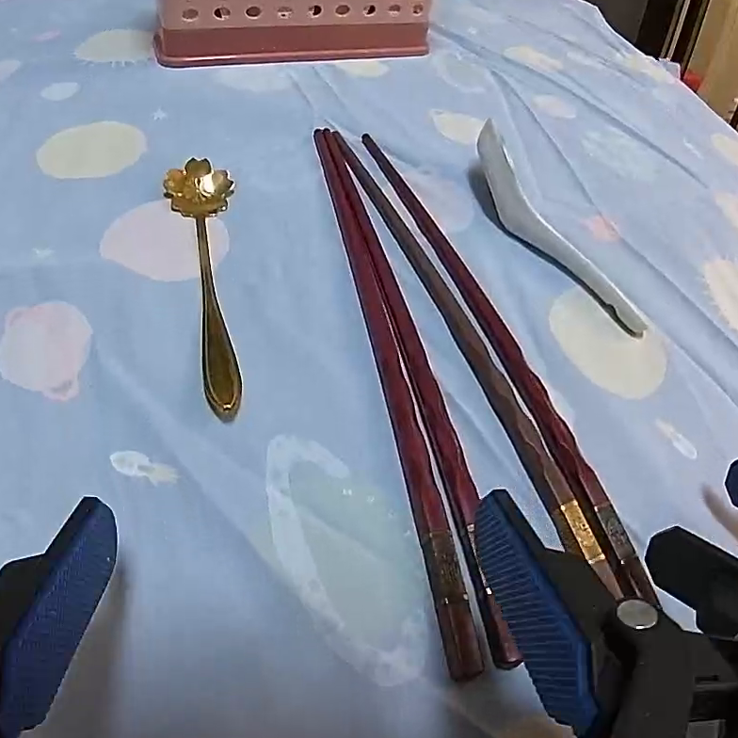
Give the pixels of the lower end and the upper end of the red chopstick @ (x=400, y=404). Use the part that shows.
(x=467, y=679) and (x=317, y=130)
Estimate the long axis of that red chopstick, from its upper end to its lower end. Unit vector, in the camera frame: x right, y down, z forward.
x=0.20, y=0.80, z=-0.57
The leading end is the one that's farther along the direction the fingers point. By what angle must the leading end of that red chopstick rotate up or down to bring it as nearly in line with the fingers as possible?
turn it down by 35°
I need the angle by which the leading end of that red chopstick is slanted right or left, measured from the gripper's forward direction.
left by 8°
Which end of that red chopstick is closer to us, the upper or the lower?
the lower end
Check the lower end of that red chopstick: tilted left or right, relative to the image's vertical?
right
